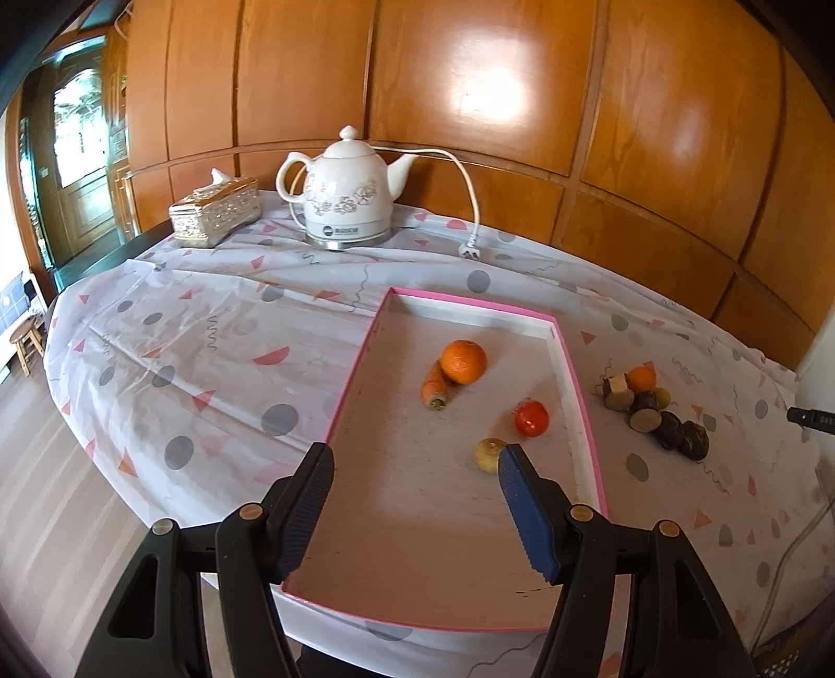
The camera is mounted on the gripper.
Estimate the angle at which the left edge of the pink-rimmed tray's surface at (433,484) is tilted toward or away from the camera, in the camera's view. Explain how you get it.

Normal (right, down, forward): (0.11, -0.77, -0.63)
Result: toward the camera by 9°

